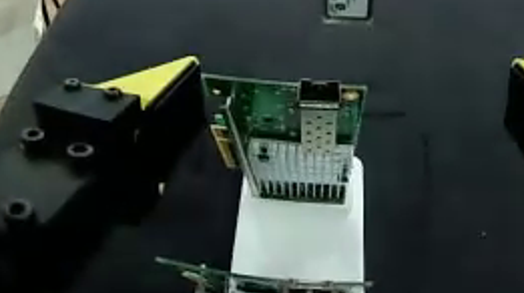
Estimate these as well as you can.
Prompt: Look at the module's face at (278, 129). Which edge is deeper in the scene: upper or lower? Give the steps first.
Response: Normal (right, down, forward): (-0.16, 0.86, -0.48)
Result: the lower edge

